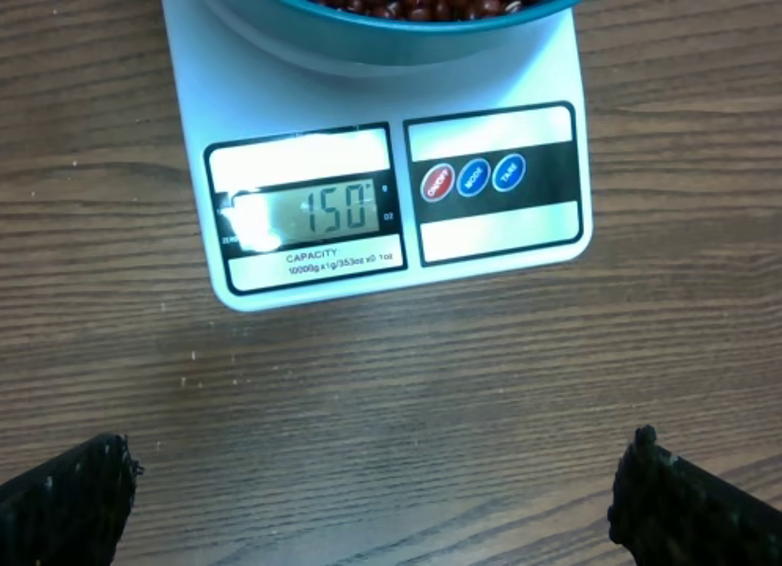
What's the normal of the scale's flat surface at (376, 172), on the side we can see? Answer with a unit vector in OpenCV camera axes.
[0.15, 0.14, -0.98]

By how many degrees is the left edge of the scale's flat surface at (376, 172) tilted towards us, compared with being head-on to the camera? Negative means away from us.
7

